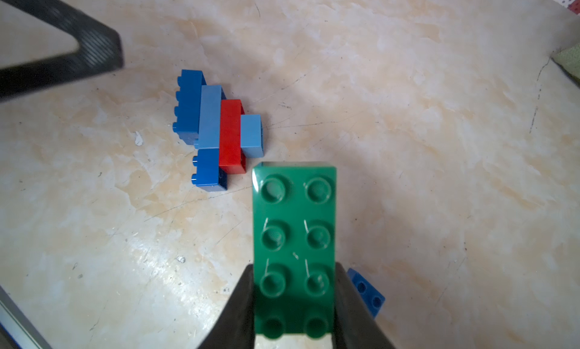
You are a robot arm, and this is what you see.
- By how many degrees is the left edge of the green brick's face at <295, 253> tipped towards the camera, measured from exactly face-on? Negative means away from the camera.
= 3
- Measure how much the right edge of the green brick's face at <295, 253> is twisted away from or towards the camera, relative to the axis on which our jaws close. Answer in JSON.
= {"direction": "away", "degrees": 2}
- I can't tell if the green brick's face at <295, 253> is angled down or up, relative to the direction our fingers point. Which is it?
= Up
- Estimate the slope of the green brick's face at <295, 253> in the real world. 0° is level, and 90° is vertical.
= 16°
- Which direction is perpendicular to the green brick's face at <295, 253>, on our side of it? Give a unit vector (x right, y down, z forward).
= [0.02, 0.04, -1.00]
